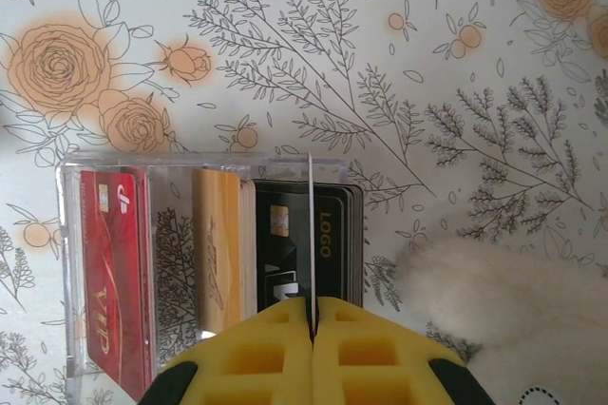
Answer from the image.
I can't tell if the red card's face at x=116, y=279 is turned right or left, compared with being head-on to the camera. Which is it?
Left.

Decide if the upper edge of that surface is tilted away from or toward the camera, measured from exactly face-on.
Toward.

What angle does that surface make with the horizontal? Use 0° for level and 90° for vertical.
50°.

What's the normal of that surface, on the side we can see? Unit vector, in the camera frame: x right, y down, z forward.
x=-0.66, y=0.11, z=-0.75

